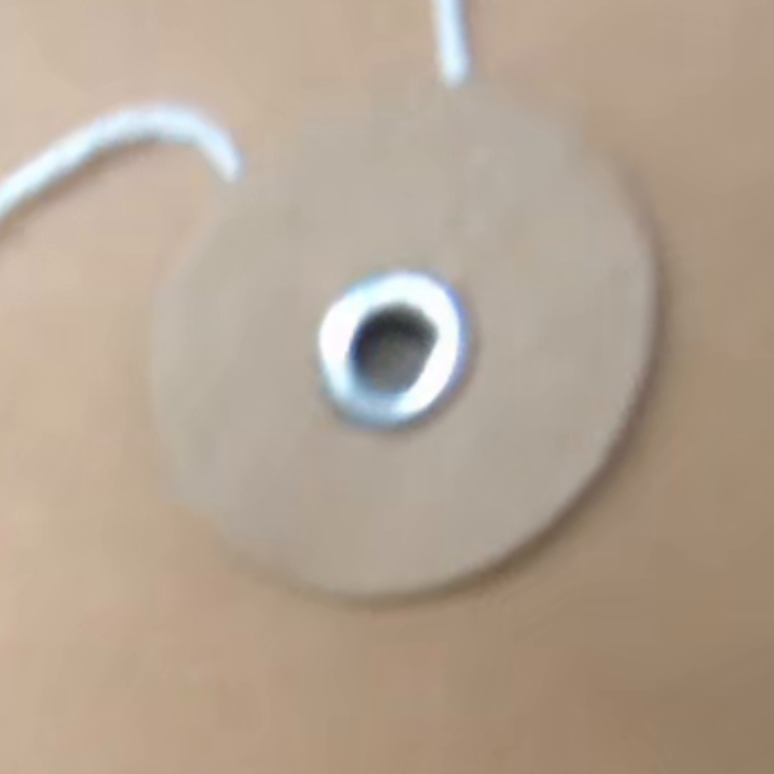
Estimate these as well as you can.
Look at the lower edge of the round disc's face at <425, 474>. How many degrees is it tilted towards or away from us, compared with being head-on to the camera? Towards by 3°
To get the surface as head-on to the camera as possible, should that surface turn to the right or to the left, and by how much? Turn it right by 2°
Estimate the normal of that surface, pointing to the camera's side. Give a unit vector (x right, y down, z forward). [-0.06, -0.09, -0.99]
